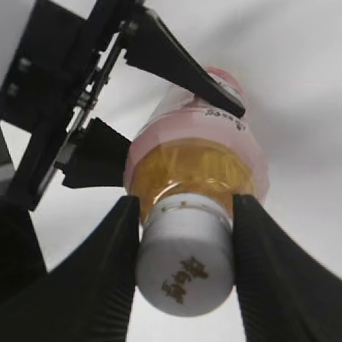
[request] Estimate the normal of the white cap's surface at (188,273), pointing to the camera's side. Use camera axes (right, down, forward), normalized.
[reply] (-0.08, 0.26, -0.96)
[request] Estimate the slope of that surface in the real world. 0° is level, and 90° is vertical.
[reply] 24 deg
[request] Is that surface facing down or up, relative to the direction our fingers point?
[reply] up
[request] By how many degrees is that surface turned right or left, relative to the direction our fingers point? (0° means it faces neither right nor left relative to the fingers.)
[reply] left by 3 deg
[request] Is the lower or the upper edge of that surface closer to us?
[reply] upper
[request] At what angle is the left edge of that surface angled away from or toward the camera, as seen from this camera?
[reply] away by 2 deg
